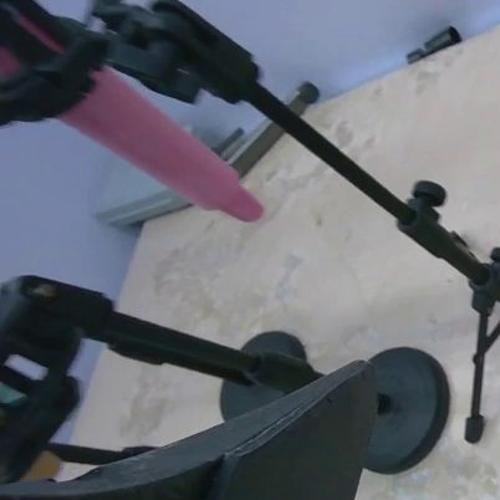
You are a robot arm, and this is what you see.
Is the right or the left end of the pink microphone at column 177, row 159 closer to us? left
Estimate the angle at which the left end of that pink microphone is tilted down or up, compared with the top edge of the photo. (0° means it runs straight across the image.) 35 degrees up
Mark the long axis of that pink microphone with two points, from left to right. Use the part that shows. column 78, row 89 and column 259, row 217
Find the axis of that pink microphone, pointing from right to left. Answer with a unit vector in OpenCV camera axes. (-0.56, -0.37, -0.74)
